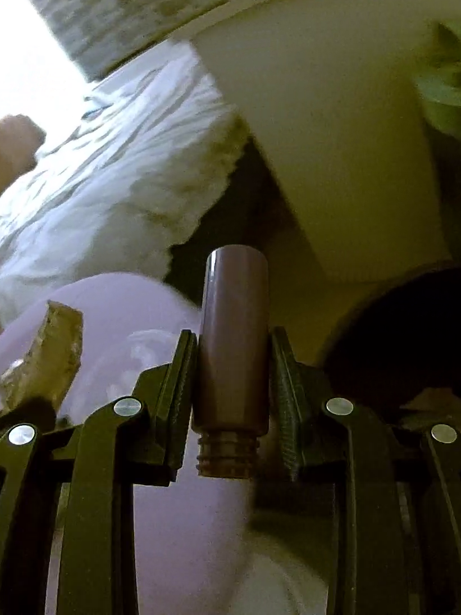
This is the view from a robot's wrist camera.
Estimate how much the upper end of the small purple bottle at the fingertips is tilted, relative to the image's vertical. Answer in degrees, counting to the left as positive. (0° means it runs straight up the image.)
-3
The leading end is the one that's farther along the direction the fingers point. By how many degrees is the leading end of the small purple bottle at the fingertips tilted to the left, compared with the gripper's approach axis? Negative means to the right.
-4
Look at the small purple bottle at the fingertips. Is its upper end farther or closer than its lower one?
farther
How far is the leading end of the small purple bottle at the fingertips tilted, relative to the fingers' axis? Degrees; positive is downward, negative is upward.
-37
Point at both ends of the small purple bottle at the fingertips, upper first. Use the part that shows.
(240, 245) and (227, 478)
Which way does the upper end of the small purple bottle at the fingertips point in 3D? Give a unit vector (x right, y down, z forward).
x=0.05, y=-0.86, z=0.51
